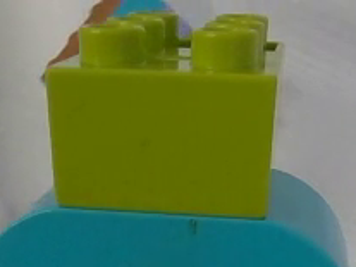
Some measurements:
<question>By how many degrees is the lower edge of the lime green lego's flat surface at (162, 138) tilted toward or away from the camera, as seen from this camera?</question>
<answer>11 degrees away.</answer>
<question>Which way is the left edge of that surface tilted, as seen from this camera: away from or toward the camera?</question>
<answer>Away.</answer>
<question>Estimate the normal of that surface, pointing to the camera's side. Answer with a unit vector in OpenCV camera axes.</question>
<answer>x=-0.15, y=0.18, z=-0.97</answer>
